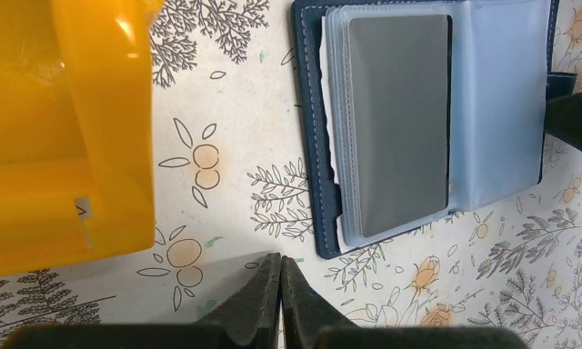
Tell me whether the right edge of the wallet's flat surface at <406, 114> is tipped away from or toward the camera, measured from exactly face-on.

away

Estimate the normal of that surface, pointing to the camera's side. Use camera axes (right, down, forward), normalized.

[0.44, 0.12, -0.89]

